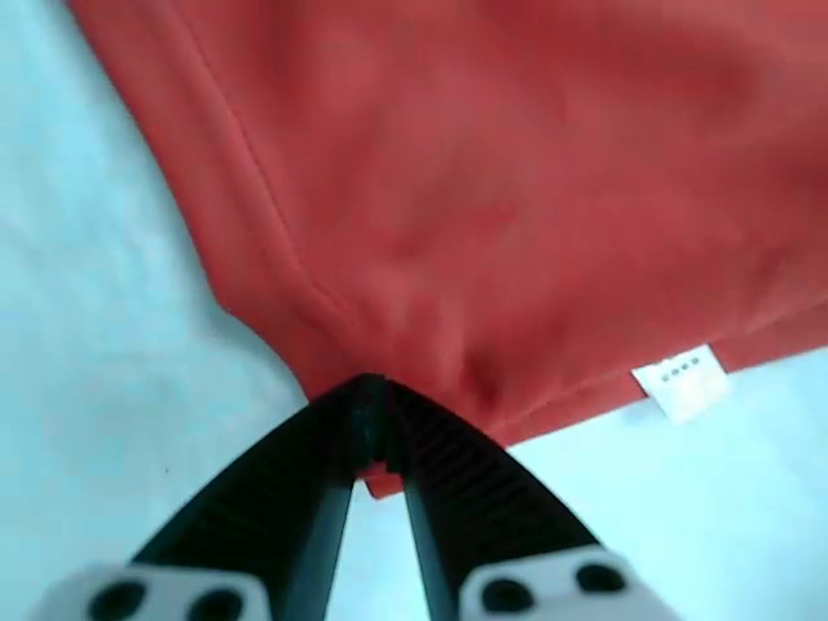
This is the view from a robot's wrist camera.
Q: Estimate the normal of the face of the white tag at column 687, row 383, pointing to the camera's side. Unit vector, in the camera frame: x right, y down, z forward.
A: (0.00, 0.32, -0.95)
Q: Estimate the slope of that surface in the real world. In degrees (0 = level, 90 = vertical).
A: 6 degrees
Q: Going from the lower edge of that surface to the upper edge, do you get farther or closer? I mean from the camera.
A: closer
